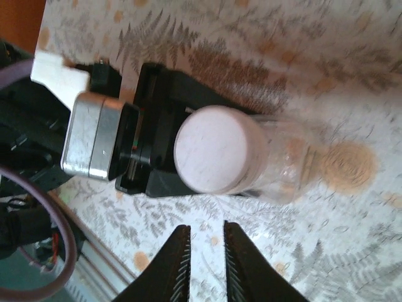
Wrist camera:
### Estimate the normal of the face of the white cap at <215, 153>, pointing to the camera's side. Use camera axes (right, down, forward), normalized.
[-0.48, -0.07, -0.87]

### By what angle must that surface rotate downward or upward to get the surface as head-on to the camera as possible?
Turn it down by 4°

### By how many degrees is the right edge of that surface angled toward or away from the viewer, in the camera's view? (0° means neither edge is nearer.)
Toward by 25°

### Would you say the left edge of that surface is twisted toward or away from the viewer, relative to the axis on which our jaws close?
Away

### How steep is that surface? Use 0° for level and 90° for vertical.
4°

